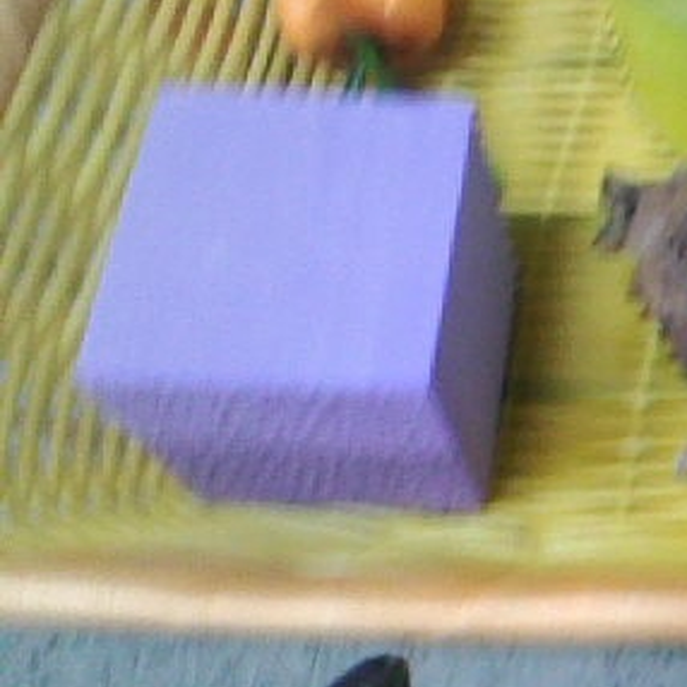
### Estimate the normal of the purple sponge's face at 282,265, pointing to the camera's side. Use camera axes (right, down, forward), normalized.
x=-0.27, y=-0.45, z=-0.85

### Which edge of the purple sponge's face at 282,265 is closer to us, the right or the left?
the right edge

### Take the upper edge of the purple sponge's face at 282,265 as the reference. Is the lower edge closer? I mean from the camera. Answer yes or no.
yes

